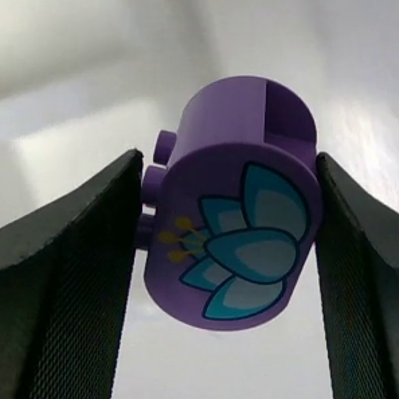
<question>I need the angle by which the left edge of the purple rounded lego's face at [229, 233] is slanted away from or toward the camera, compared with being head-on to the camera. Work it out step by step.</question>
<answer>Normal (right, down, forward): x=-0.15, y=0.62, z=-0.77
Result: away from the camera by 8°</answer>
